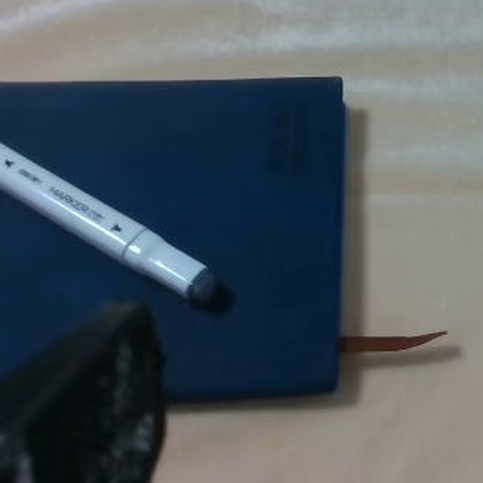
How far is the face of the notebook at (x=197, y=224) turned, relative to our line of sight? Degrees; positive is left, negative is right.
12
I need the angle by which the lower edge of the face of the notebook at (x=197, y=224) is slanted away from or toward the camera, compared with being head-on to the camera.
toward by 32 deg
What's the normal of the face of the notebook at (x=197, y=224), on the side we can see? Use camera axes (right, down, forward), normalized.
(-0.15, -0.50, -0.85)
